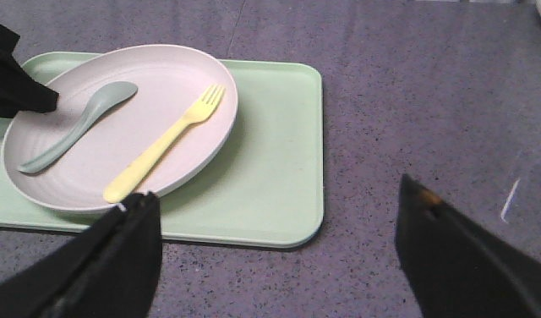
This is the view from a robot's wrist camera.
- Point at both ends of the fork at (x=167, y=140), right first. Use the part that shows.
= (x=223, y=86) and (x=106, y=200)
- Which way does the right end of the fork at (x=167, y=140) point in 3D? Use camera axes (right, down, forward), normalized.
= [0.46, -0.64, 0.61]
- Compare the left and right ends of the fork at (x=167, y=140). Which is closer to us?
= Left
